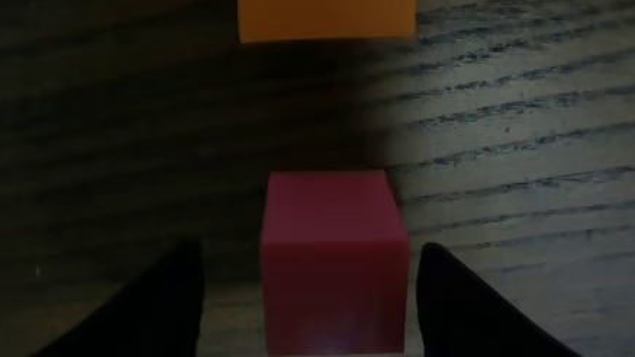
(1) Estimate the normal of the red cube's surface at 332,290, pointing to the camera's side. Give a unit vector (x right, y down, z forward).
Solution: [0.03, 0.37, -0.93]
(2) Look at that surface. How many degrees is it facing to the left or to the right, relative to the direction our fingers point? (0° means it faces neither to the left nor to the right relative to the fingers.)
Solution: Right by 4°
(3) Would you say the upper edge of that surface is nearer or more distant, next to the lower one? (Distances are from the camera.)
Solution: Nearer
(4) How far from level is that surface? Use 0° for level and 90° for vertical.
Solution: 5°
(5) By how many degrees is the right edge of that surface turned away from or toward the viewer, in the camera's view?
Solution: Away by 4°
